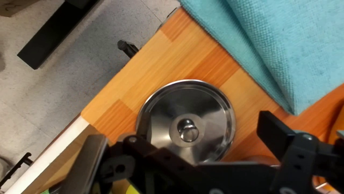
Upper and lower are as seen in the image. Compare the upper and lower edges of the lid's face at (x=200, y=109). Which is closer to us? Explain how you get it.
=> Normal (right, down, forward): [0.09, 0.21, -0.97]
Result: Upper
